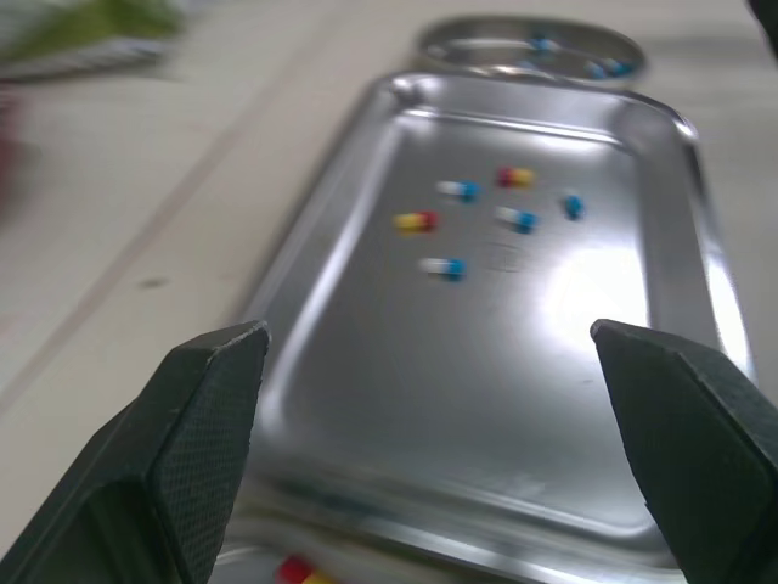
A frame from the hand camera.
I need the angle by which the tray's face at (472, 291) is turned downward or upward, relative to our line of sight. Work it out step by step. Normal (right, down, forward): (-0.01, -0.65, -0.76)
Result: 41° up.
